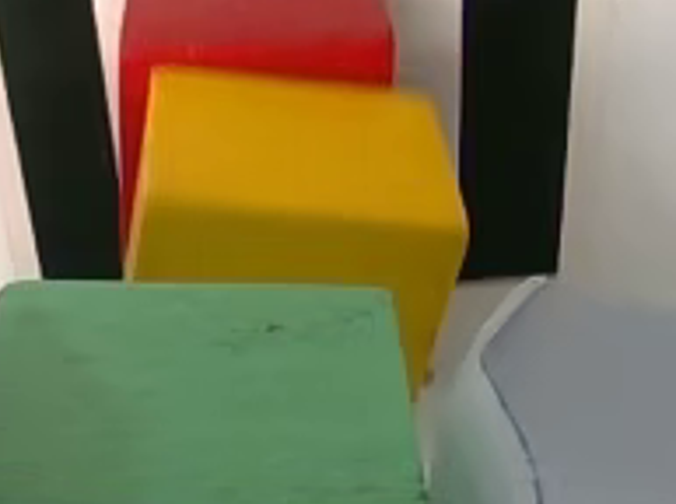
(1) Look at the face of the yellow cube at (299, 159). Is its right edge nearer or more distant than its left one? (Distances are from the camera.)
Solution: more distant
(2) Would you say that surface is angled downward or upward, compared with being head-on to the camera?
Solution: upward
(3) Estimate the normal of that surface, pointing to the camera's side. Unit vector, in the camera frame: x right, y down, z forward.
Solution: [0.19, -0.83, -0.52]
